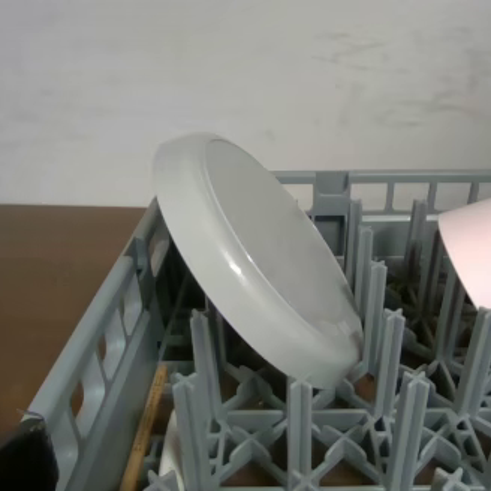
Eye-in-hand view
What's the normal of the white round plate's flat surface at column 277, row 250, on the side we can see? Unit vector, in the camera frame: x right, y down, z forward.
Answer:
x=0.76, y=-0.55, z=-0.35
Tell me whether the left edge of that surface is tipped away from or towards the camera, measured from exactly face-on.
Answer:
Towards
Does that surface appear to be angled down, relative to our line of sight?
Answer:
No
